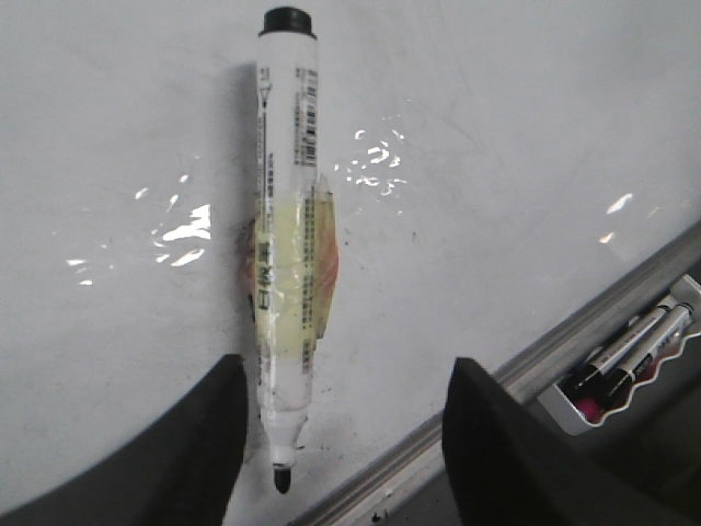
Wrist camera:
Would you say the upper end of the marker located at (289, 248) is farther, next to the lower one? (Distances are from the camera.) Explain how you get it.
Ends: upper (298, 8); lower (279, 492)
Axis, lower to upper (right, down, forward): [0.05, -0.98, -0.18]
Result: No
